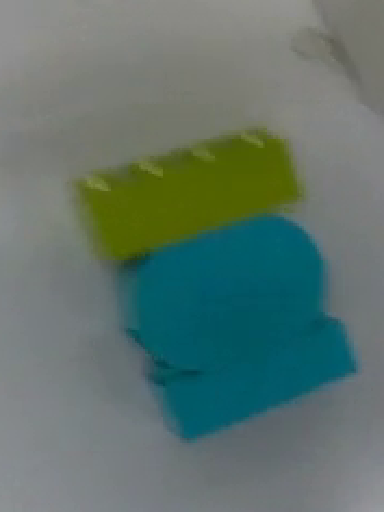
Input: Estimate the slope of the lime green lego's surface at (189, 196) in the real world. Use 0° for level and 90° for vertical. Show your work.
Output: Normal (right, down, forward): x=0.21, y=-0.05, z=-0.98
Up: x=0.22, y=0.00, z=-0.97
Result: 3°
